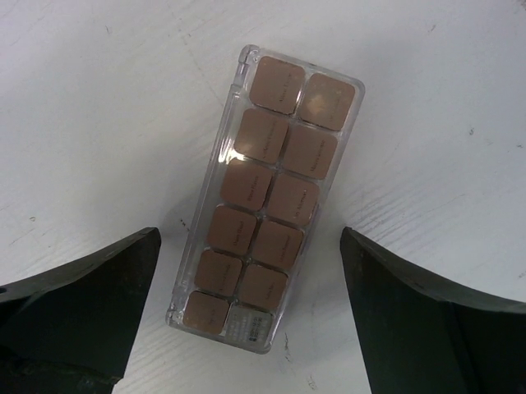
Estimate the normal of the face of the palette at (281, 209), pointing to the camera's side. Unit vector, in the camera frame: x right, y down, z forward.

(-0.01, 0.17, -0.99)

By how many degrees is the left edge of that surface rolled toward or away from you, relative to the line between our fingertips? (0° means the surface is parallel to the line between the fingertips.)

0 degrees

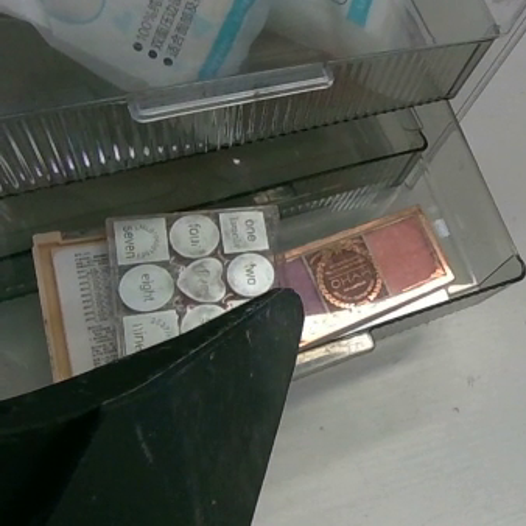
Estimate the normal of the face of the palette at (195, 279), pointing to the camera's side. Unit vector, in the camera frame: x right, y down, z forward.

(0.08, -0.25, -0.96)

